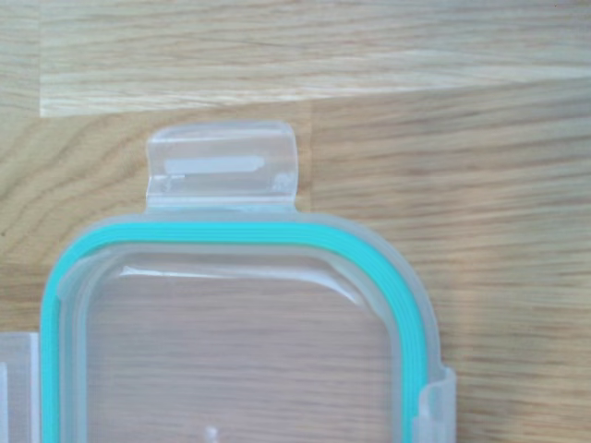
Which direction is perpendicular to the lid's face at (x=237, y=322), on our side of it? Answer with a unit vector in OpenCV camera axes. x=-0.34, y=0.02, z=-0.94
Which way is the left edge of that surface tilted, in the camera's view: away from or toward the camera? away
